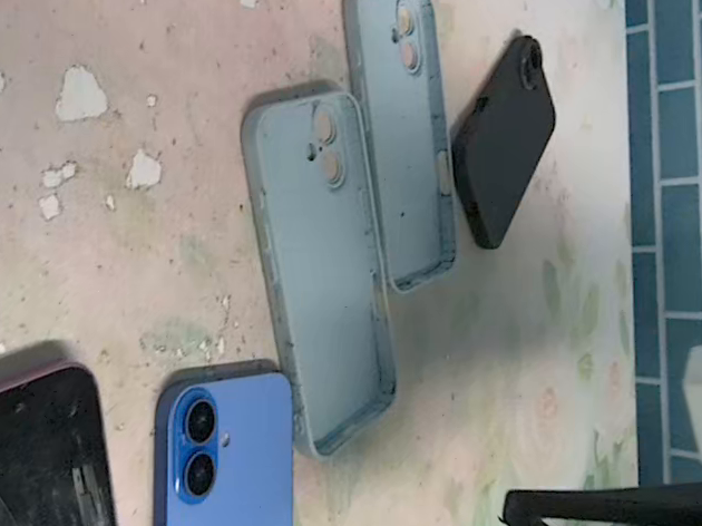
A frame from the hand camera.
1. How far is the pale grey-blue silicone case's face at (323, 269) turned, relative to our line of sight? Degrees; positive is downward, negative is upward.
1
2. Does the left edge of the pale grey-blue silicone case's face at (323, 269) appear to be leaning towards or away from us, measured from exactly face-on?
towards us
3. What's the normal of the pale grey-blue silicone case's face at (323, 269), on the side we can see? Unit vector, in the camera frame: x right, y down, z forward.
[0.82, 0.00, -0.57]
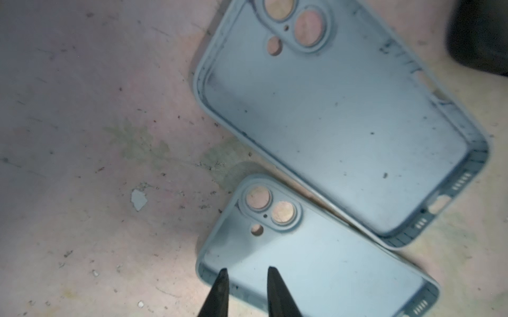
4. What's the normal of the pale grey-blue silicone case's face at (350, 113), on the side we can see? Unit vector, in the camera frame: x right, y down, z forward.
[0.05, 0.17, -0.98]
